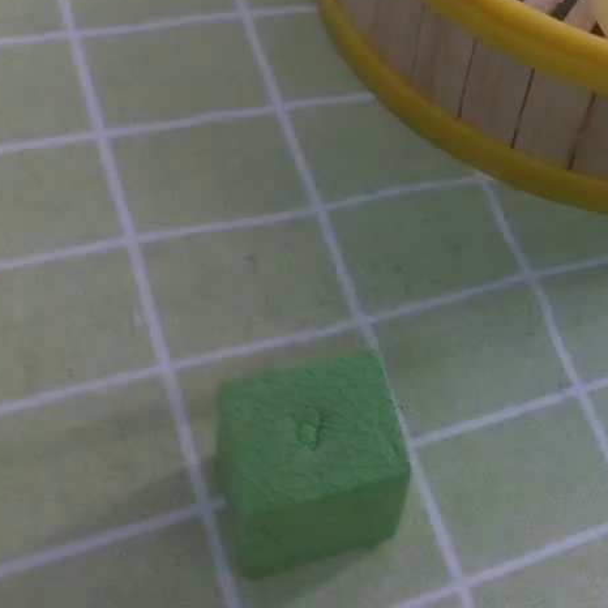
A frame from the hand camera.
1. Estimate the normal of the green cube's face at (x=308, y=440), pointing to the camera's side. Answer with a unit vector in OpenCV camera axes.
x=0.03, y=-0.55, z=-0.84
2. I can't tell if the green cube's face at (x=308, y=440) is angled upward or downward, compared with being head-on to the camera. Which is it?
Upward
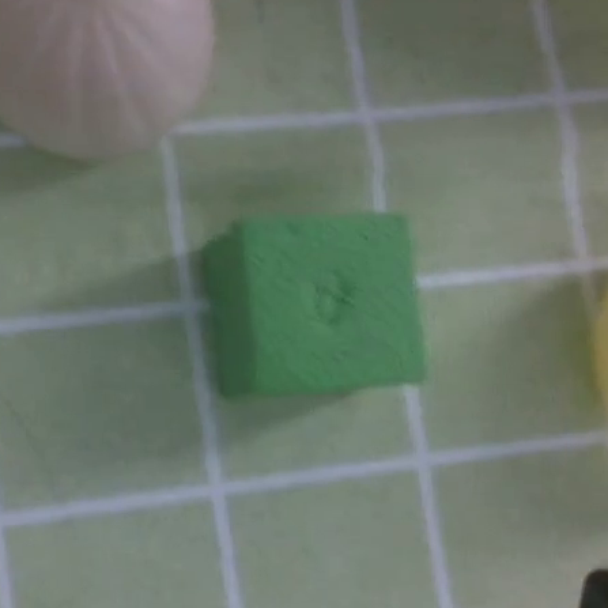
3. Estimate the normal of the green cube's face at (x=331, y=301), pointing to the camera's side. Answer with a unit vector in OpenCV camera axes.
x=0.29, y=-0.16, z=-0.94
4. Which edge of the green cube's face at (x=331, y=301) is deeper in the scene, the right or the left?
The right edge
